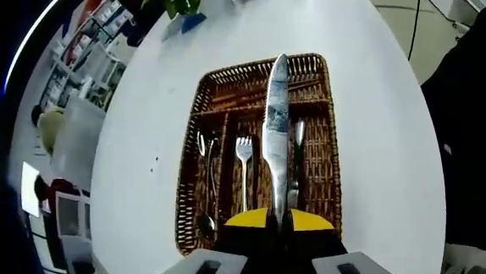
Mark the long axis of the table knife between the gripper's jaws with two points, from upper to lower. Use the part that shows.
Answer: (277, 54) and (279, 230)
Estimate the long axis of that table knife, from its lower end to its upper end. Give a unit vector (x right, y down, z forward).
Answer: x=0.06, y=-0.95, z=0.32
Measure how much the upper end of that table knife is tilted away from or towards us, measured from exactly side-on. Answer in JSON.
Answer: {"direction": "away", "degrees": 22}
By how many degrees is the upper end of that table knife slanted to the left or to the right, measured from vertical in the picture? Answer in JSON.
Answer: {"direction": "left", "degrees": 1}
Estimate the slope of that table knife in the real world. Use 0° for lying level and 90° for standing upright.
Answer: 1 degree
